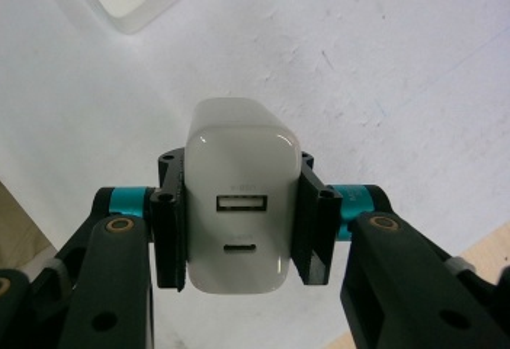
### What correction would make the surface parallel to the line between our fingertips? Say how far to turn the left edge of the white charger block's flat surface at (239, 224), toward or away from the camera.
0°

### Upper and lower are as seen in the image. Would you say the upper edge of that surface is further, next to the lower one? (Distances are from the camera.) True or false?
false

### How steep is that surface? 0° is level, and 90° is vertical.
11°

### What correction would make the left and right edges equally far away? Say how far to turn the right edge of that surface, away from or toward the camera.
turn it toward the camera by 7°

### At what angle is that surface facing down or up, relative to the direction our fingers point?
up by 1°

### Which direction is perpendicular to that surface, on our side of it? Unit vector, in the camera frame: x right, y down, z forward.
x=0.16, y=0.28, z=-0.94

